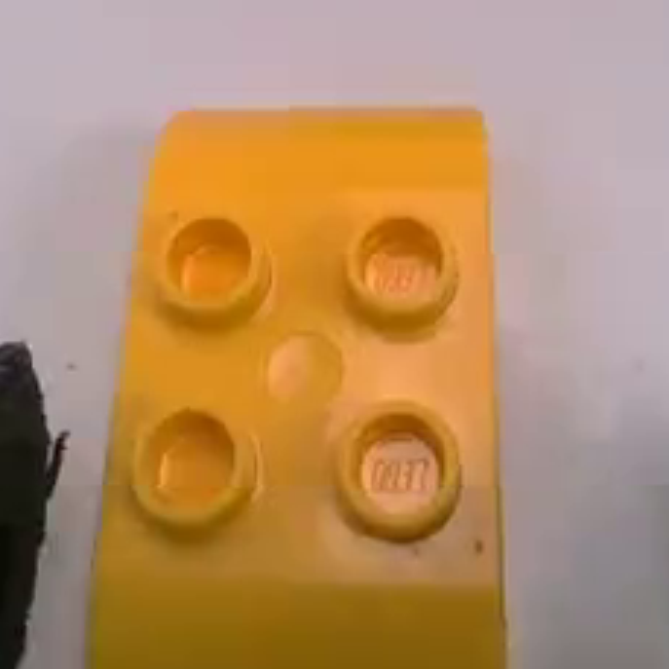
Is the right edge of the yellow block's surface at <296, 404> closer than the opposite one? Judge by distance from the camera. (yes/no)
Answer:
yes
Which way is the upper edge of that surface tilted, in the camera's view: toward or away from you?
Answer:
away
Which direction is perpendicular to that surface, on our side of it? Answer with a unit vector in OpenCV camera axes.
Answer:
(-0.13, -0.24, -0.96)
